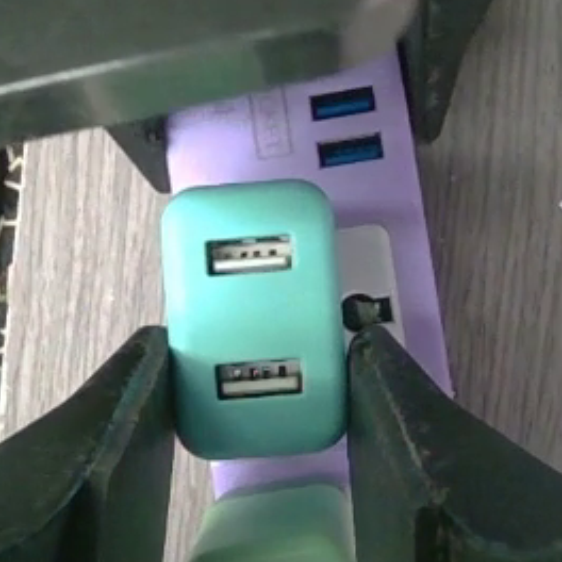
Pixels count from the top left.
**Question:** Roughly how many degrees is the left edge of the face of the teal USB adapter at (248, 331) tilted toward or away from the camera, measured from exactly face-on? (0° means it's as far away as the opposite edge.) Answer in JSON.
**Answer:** {"direction": "away", "degrees": 3}

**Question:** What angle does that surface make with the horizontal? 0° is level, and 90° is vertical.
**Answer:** 9 degrees

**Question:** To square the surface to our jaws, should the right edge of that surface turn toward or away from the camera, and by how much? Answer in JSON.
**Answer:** {"turn": "away", "degrees": 1}

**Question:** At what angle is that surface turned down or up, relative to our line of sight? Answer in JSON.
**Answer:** {"direction": "up", "degrees": 1}

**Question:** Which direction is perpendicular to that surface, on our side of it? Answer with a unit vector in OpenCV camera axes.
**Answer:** (-0.02, -0.07, -1.00)

